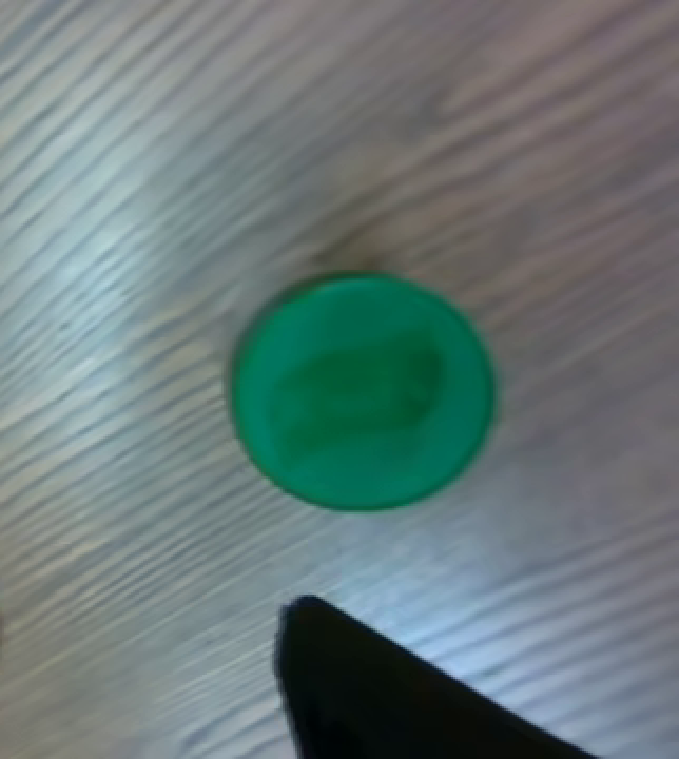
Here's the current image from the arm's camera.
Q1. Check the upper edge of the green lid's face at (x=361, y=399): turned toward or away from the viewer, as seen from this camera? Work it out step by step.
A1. Normal (right, down, forward): x=0.16, y=0.16, z=-0.97
Result: toward the viewer

